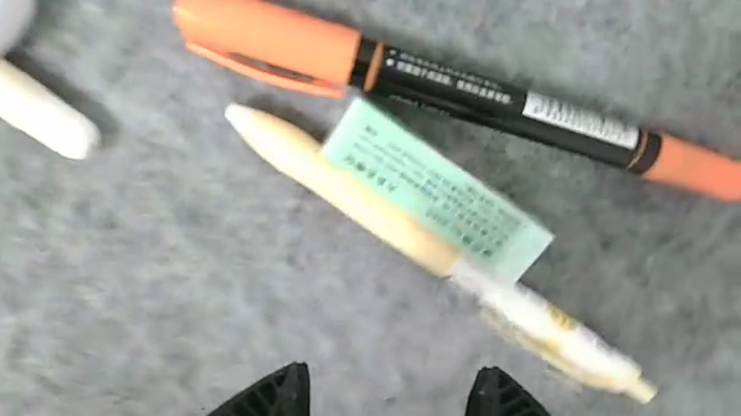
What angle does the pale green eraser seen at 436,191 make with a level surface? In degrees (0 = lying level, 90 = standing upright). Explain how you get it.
Ends: right 536,260; left 337,123
Axis, left to right (right, down, forward): [0.82, 0.54, 0.17]
Up: [0.00, 0.28, -0.96]
Result: 1 deg

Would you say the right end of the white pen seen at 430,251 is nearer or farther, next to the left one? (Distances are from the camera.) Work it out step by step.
Ends: right 646,403; left 227,107
Axis, left to right (right, down, forward): [0.81, 0.57, 0.18]
Result: farther

